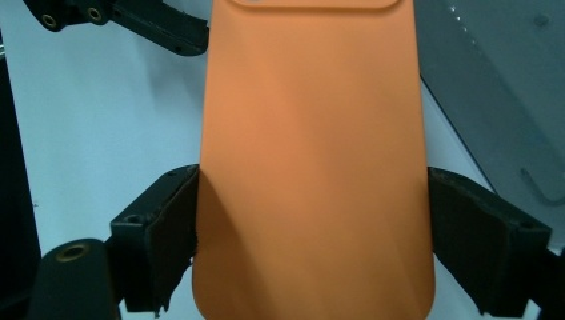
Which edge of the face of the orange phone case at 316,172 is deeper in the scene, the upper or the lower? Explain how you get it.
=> Normal (right, down, forward): [-0.02, -0.19, -0.98]
Result: upper
